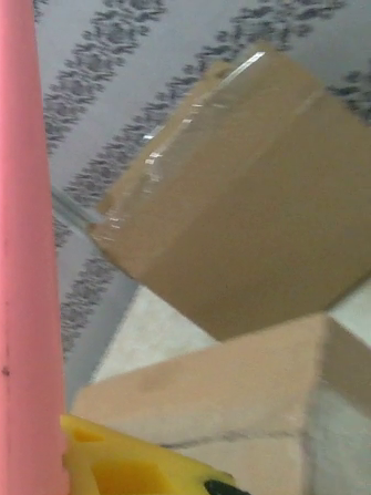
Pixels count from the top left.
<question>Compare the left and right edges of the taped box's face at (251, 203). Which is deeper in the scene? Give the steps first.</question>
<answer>Normal (right, down, forward): [0.16, 0.32, -0.93]
Result: The right edge</answer>
